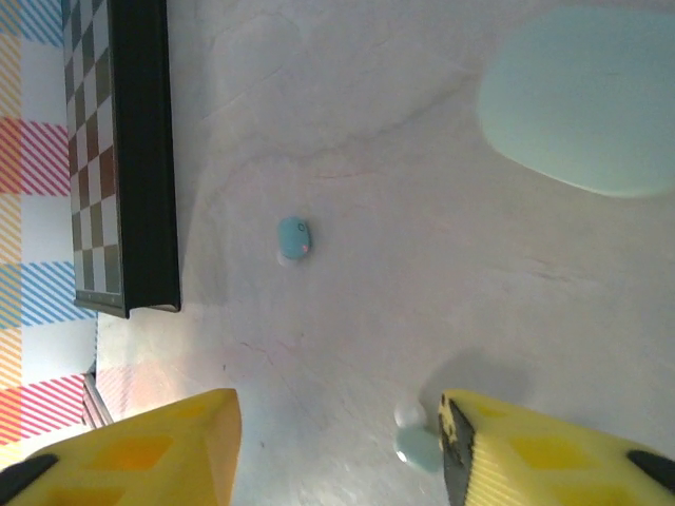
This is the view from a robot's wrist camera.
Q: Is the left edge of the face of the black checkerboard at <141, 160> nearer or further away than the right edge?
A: Nearer.
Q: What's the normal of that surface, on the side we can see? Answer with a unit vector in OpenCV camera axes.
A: x=0.56, y=-0.04, z=-0.83
